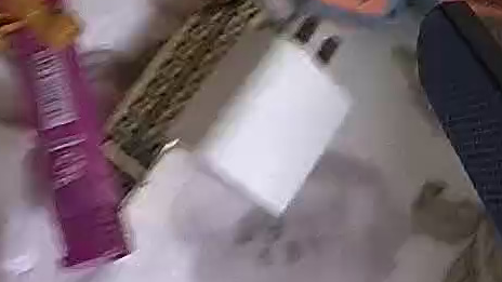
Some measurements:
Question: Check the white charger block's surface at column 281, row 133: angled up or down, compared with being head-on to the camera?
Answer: down

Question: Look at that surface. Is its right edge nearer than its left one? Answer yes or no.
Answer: no

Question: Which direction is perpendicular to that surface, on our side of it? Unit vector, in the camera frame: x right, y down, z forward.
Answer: [0.64, 0.31, -0.70]

